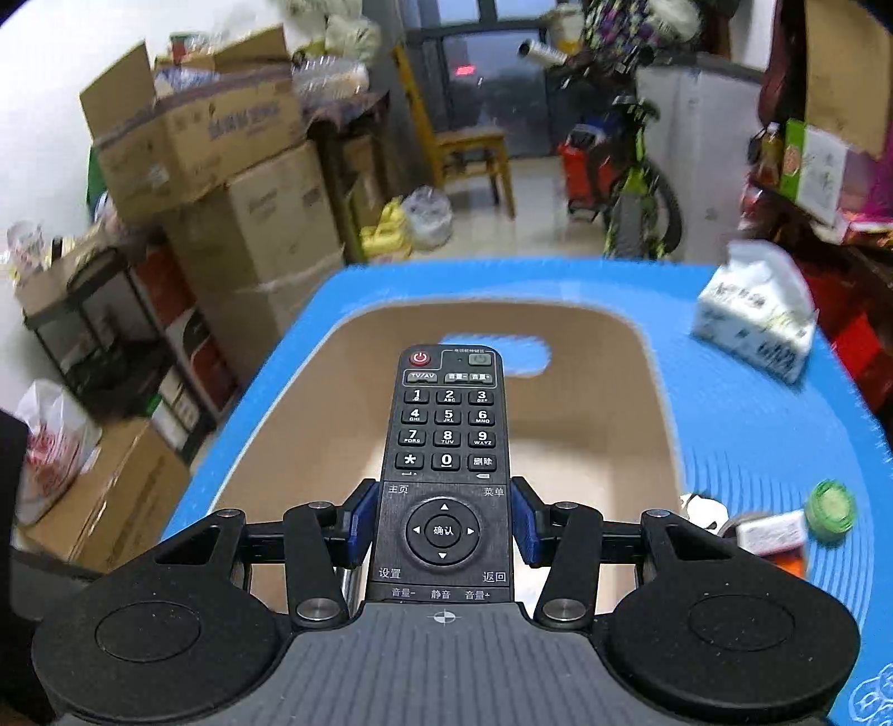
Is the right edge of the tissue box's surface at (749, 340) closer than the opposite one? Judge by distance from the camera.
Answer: Yes
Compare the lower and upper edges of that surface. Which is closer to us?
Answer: Upper
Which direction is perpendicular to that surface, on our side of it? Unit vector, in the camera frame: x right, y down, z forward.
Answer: x=-0.75, y=0.48, z=-0.46
